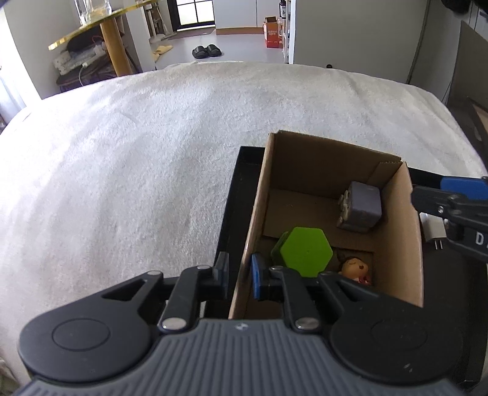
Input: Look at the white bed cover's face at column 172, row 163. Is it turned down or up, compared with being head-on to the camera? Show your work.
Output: Normal (right, down, forward): (-0.05, -0.58, -0.81)
Result: Up
